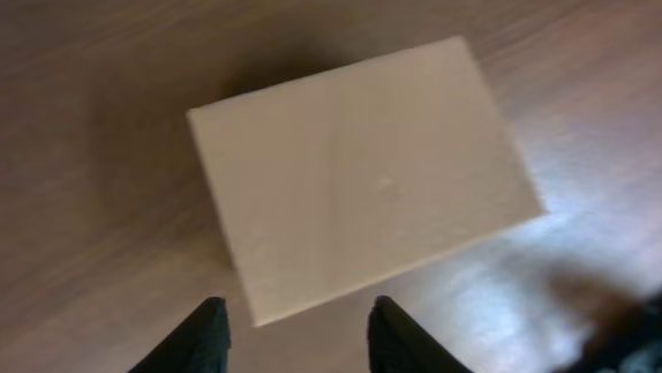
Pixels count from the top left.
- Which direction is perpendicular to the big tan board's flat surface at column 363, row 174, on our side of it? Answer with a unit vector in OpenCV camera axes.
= [0.17, -0.23, -0.96]
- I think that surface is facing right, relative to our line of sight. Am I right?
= Yep
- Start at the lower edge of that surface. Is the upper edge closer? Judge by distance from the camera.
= Nope
